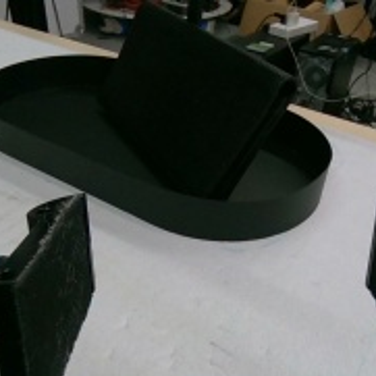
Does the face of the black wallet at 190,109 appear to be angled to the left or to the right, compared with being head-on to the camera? to the left
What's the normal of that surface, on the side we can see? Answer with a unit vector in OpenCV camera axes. (-0.70, -0.23, -0.67)
